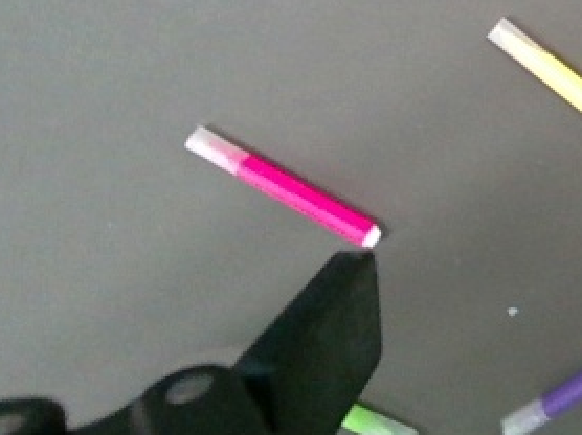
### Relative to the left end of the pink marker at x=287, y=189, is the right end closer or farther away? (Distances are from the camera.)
closer

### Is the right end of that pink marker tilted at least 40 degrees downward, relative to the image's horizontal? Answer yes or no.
no

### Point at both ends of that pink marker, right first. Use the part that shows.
x=379, y=240 and x=190, y=135

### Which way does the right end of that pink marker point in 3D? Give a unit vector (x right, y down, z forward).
x=0.84, y=0.51, z=-0.18

